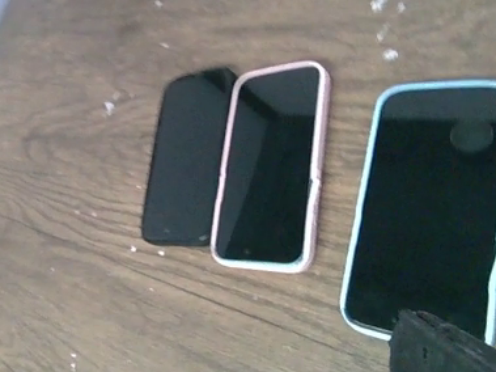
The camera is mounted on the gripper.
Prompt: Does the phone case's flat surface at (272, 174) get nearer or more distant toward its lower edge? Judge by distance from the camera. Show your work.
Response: Normal (right, down, forward): x=-0.51, y=-0.29, z=-0.81
Result: nearer

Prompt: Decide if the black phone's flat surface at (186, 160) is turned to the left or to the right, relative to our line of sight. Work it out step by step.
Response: Normal (right, down, forward): x=-0.52, y=-0.29, z=-0.80
Result: to the left

